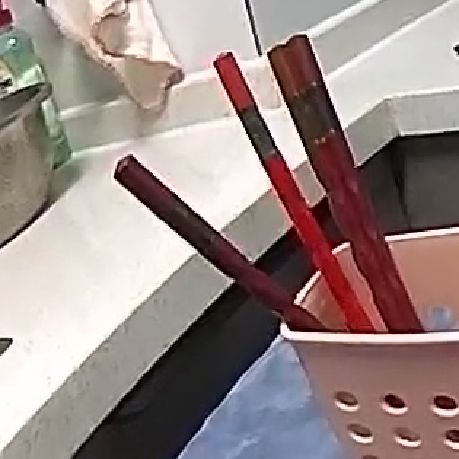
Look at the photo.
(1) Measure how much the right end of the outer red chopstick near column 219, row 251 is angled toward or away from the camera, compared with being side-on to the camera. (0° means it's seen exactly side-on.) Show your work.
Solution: Ends: right column 323, row 339; left column 118, row 162
Axis, left to right (right, down, forward): x=0.73, y=0.62, z=0.29
Result: Away from the camera by 17°
